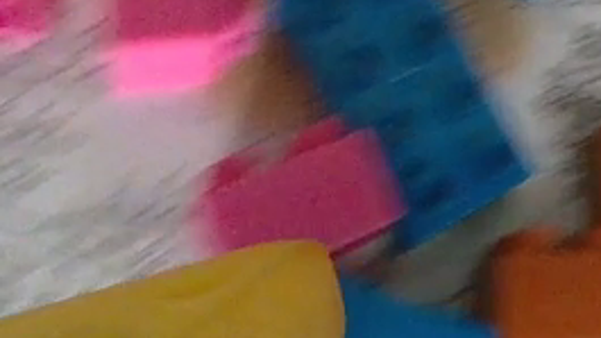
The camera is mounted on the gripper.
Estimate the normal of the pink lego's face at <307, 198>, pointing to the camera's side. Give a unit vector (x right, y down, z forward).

x=0.07, y=-0.19, z=-0.98

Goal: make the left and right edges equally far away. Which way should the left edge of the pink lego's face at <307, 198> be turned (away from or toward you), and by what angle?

Turn it away from me by 5°.

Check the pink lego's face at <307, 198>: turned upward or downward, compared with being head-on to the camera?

Up.

